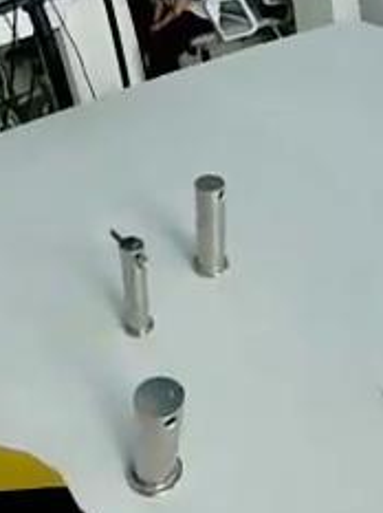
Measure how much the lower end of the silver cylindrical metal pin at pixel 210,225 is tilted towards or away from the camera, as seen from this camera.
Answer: away by 34 degrees
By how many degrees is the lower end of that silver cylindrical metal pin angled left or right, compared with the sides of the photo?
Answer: left by 1 degree
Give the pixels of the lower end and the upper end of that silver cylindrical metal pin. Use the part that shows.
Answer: 208,276 and 209,175
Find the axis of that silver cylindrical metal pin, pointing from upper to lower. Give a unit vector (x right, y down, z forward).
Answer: [-0.01, 0.80, 0.60]
